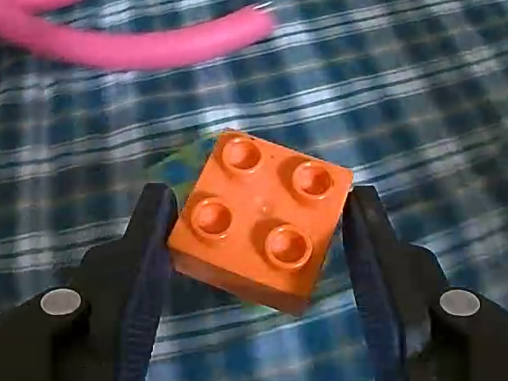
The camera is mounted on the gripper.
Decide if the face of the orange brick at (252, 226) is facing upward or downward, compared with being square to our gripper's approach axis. upward
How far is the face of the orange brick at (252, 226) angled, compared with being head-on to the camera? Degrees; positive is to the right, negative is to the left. 2
